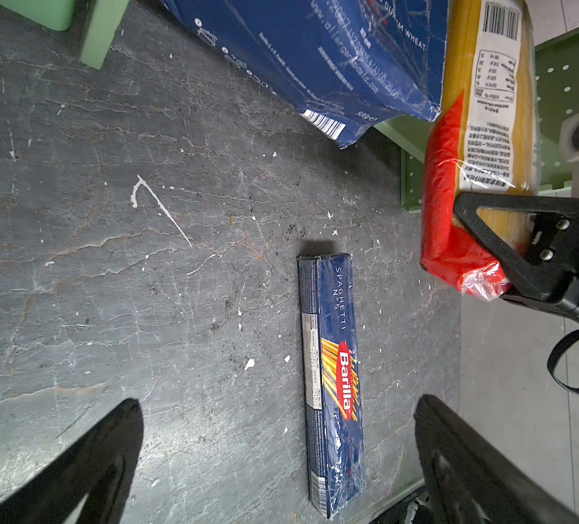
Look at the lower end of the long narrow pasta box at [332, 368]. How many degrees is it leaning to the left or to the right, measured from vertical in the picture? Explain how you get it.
Ends: lower [340, 519]; upper [326, 254]
Result: 3° right
